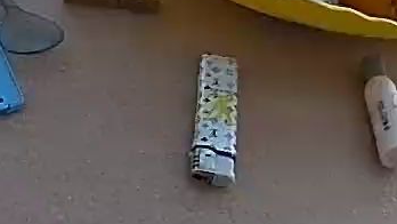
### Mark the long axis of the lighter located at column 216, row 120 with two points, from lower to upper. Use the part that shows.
column 211, row 186 and column 218, row 54

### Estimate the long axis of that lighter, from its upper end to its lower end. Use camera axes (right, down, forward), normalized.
x=-0.05, y=0.78, z=-0.63

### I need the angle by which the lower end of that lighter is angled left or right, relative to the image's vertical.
3 deg left

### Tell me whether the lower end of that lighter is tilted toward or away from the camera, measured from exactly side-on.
toward

